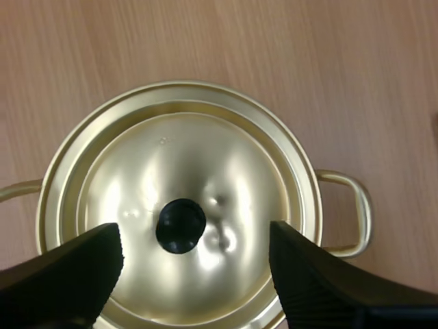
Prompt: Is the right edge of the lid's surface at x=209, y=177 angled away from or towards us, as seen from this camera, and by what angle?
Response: away by 2 deg

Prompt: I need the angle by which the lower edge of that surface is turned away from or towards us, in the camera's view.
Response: towards by 1 deg

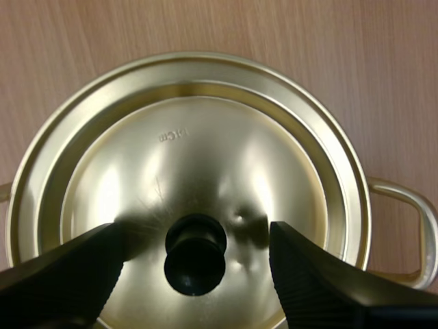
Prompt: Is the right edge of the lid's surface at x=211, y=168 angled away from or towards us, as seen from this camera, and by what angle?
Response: away by 2 deg

